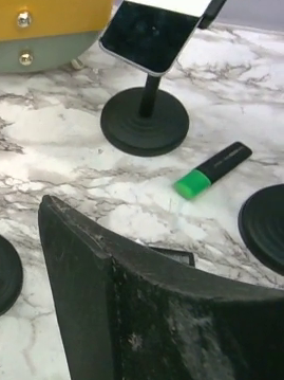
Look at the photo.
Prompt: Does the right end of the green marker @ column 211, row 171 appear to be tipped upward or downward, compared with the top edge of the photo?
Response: upward

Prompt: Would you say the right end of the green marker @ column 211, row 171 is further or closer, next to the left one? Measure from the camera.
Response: further

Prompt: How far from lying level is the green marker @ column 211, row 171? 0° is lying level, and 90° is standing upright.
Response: 2°

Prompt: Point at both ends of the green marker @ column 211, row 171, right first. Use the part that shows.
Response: column 247, row 146 and column 178, row 194

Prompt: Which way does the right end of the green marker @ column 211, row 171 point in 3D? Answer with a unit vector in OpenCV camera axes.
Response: [0.71, -0.54, 0.45]

